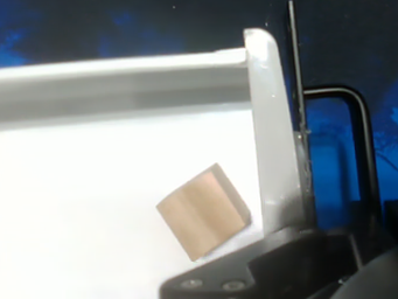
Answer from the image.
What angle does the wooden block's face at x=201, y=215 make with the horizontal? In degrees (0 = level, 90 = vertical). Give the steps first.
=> Normal (right, down, forward): x=-0.12, y=0.10, z=-0.99
Up: x=-0.17, y=0.06, z=-0.98
Result: 3 degrees
